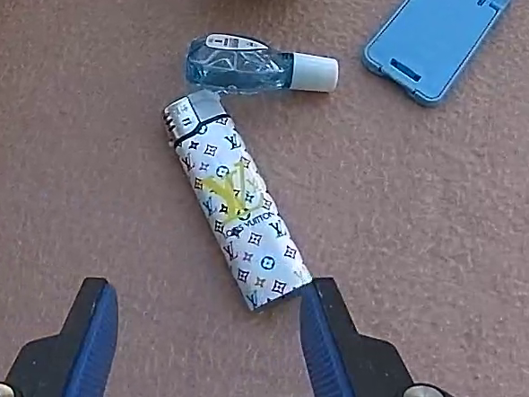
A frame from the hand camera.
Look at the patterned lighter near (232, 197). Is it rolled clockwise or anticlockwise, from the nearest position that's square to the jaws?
Anticlockwise

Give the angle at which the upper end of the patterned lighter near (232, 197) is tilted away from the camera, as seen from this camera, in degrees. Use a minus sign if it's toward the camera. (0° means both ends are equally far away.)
20

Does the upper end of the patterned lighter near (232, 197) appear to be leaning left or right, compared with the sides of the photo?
Left

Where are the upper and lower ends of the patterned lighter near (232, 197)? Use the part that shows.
(185, 97) and (280, 298)

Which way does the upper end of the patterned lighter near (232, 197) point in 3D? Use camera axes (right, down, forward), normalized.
(-0.42, -0.85, 0.31)

